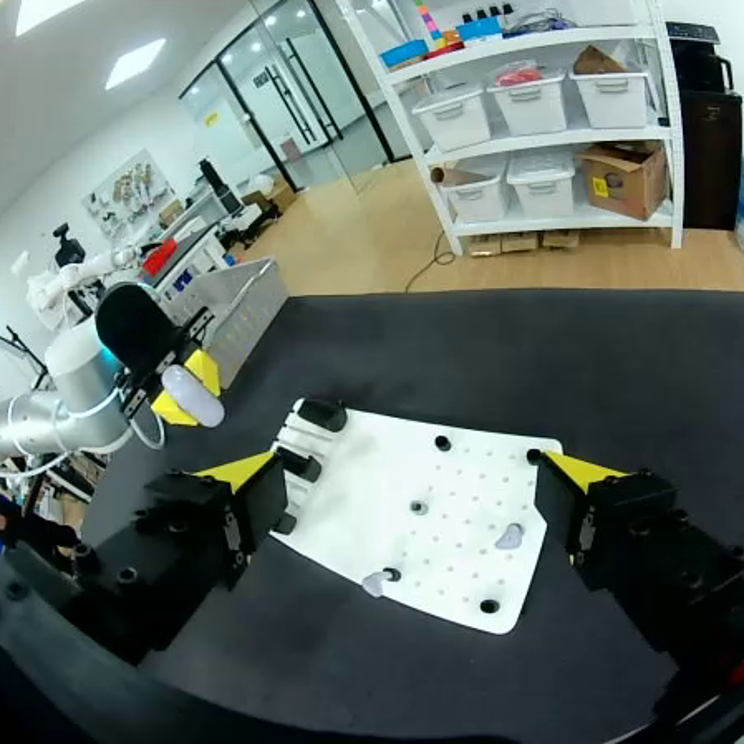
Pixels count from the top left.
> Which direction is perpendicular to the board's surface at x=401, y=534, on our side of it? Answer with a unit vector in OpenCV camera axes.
[-0.45, -0.58, -0.67]
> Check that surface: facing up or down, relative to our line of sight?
up
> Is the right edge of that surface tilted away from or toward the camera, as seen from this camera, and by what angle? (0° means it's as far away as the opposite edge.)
24 degrees toward
